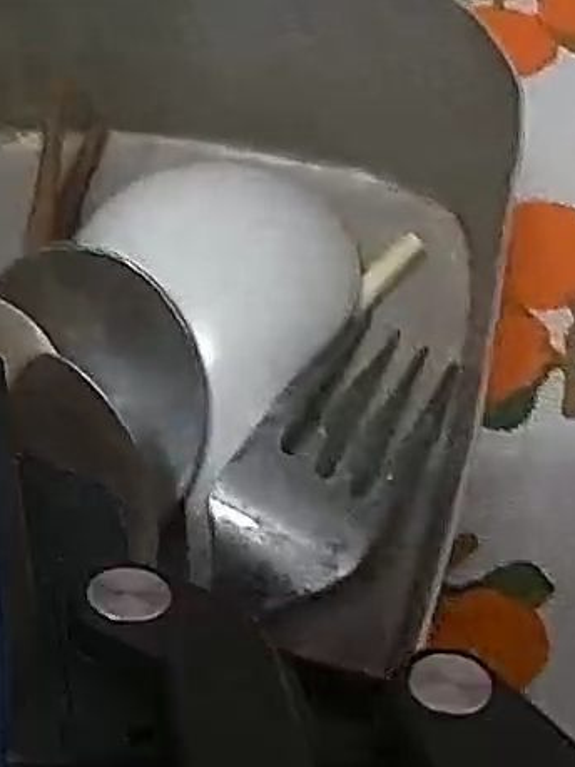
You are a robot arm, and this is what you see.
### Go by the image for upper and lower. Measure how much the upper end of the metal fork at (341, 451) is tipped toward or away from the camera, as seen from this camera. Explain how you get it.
Ends: upper (442, 294); lower (231, 602)
Axis, lower to upper (right, down, forward): [0.49, -0.65, 0.59]
Result: away by 36 deg

